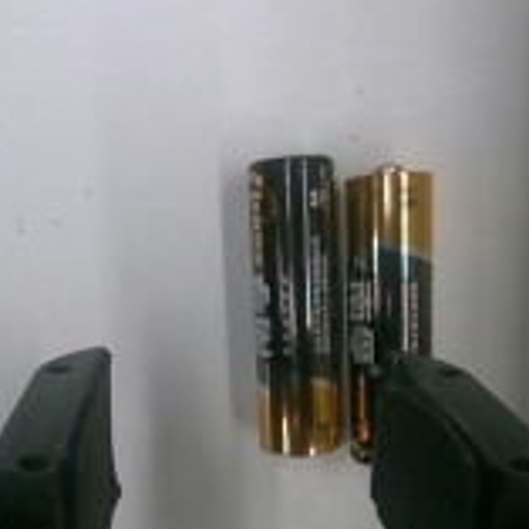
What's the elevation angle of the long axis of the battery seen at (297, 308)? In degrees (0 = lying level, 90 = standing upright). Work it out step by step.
Ends: upper (293, 158); lower (300, 453)
Axis, lower to upper (right, down, forward): x=-0.04, y=-1.00, z=-0.02
Up: x=0.12, y=0.02, z=-0.99
Result: 0°.
